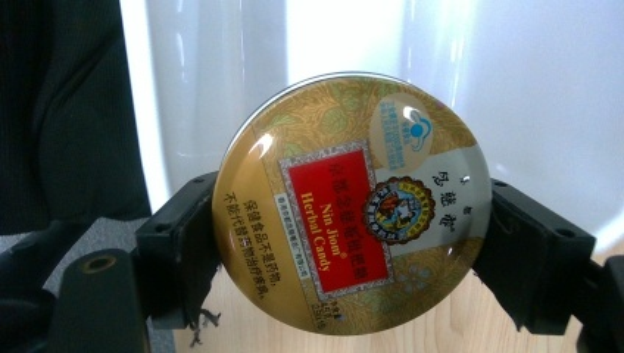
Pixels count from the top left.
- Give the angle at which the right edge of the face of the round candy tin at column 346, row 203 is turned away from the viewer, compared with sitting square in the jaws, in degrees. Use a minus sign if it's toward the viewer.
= 1
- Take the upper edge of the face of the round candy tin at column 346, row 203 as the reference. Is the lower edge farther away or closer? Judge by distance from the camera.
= Farther away
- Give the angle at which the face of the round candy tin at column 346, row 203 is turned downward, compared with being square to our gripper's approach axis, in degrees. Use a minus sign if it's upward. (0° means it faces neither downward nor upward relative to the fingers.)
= -2
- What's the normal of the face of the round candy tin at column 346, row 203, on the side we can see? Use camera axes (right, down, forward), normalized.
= x=0.03, y=0.27, z=-0.96
